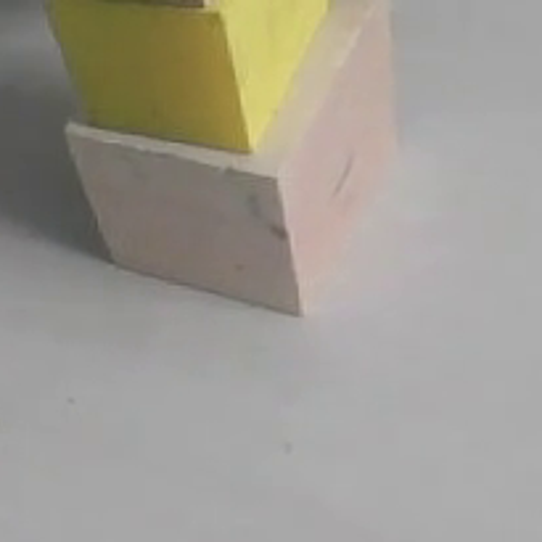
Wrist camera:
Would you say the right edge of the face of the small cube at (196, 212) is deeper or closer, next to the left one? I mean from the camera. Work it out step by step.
Normal (right, down, forward): (-0.42, 0.77, -0.48)
Result: Closer.
